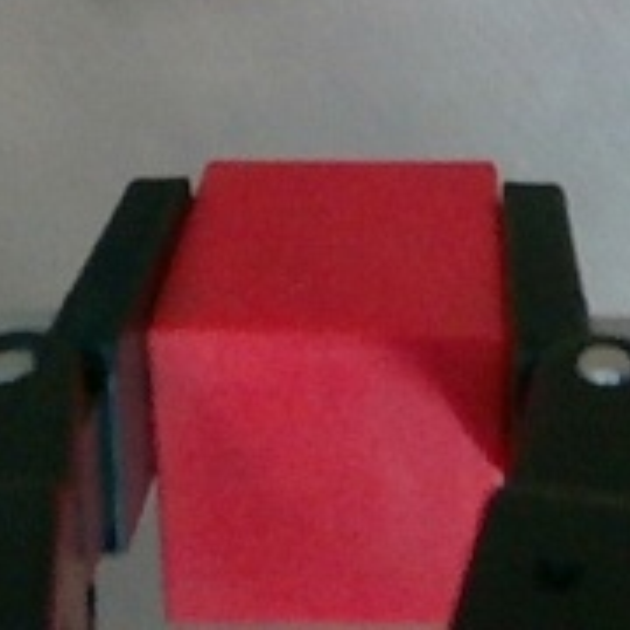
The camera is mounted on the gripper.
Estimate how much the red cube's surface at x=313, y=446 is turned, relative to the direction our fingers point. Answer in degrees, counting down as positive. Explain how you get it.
Normal (right, down, forward): [-0.15, 0.49, -0.86]
Fingers: [0.08, -0.43, 0.90]
Result: 4
